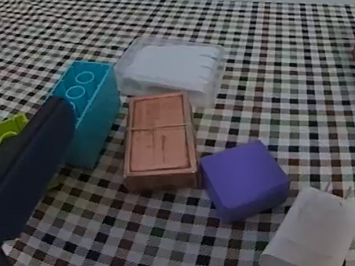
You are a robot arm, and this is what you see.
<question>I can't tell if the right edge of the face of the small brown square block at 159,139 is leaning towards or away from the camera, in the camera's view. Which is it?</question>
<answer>Towards.</answer>
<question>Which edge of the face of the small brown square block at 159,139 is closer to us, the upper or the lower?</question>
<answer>Lower.</answer>
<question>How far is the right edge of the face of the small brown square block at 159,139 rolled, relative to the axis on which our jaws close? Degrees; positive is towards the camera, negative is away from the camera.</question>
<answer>3</answer>
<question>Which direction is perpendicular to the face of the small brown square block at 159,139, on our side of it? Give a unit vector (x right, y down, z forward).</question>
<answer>x=-0.11, y=-0.67, z=-0.74</answer>
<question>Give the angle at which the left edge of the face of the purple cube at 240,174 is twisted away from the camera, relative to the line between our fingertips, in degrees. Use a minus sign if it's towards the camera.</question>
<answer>1</answer>
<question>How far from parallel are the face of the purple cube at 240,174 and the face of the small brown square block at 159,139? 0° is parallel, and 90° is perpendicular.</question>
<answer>2°.</answer>
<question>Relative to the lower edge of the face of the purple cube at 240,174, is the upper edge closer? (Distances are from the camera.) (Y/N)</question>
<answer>N</answer>
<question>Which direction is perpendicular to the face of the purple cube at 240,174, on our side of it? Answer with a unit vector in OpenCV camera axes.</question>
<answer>x=-0.08, y=-0.67, z=-0.74</answer>
